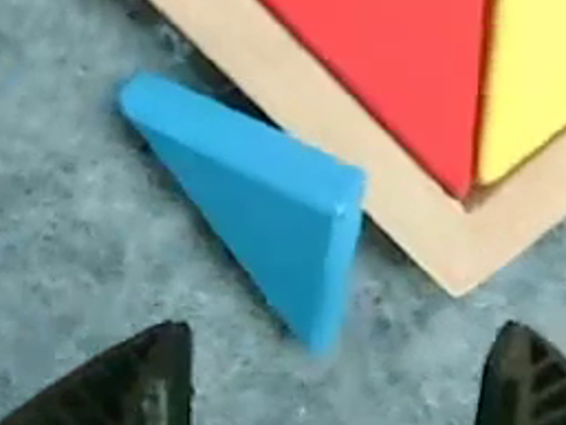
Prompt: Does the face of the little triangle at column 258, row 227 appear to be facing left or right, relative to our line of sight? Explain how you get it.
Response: Normal (right, down, forward): x=-0.48, y=0.60, z=-0.64
Result: left

